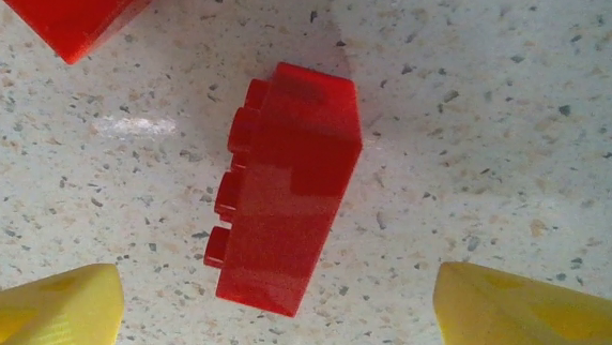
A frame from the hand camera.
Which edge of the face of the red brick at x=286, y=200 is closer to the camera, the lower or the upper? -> The upper edge
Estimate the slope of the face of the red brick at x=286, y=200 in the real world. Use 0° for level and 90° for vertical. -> 3 degrees
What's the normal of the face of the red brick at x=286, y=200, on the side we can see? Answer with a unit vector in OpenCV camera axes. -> x=-0.08, y=0.50, z=-0.86
